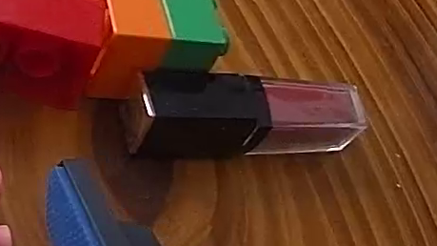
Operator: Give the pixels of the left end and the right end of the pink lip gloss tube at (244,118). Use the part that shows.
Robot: (121,115) and (366,117)
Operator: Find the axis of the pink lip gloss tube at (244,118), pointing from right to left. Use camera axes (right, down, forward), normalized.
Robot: x=-0.86, y=-0.03, z=-0.50
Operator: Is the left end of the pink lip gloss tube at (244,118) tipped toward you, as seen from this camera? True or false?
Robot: true
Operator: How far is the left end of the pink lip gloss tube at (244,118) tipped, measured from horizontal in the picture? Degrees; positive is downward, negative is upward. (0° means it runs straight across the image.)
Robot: -1
